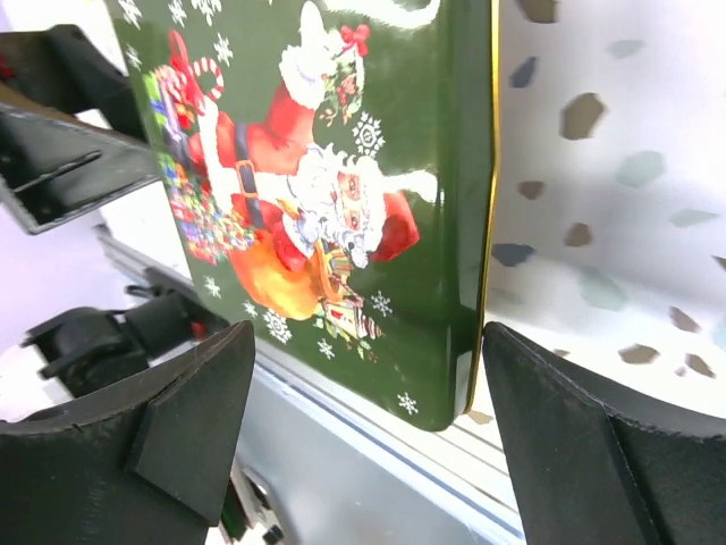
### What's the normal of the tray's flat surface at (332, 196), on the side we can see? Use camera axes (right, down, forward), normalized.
(-0.64, 0.39, -0.66)

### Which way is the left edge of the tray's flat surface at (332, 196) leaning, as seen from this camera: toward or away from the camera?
Away from the camera.

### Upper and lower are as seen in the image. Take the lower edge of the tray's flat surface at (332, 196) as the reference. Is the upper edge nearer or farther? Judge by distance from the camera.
Nearer.

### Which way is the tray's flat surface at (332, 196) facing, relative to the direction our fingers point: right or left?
Left.

